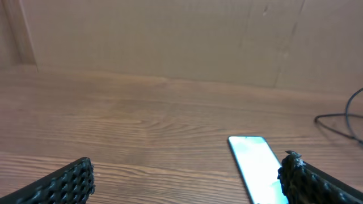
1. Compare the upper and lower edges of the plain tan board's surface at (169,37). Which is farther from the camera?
lower
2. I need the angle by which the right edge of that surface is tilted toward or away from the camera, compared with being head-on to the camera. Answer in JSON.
{"direction": "toward", "degrees": 5}
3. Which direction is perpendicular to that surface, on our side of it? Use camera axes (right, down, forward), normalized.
[-0.03, 0.47, -0.88]
